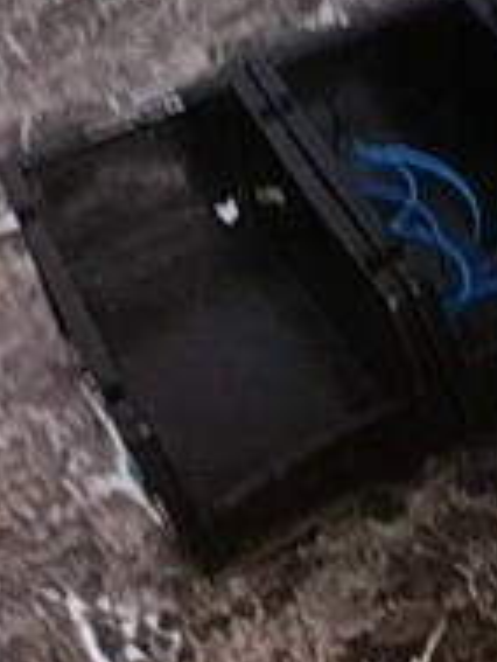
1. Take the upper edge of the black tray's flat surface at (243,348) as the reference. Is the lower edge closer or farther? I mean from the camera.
closer
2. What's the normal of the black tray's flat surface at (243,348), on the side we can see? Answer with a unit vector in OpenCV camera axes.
x=-0.10, y=-0.53, z=-0.84
